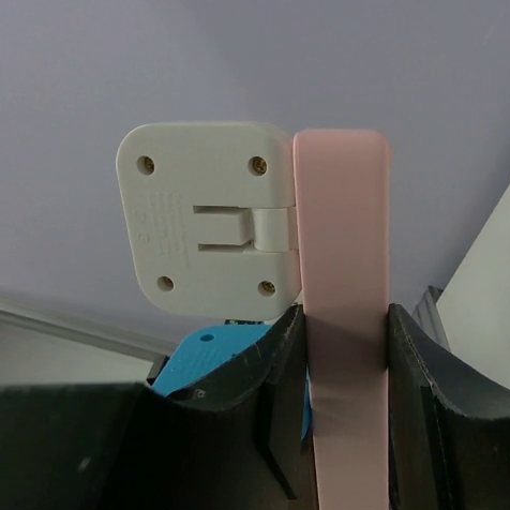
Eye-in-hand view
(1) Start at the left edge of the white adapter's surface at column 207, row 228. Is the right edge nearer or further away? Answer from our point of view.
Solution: Nearer.
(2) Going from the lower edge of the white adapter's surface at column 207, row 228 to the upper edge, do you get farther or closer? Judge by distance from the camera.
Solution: Closer.
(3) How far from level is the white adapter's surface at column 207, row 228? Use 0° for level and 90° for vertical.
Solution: 77 degrees.
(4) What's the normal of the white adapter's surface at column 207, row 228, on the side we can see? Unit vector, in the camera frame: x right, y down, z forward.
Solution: x=-0.36, y=0.31, z=-0.88
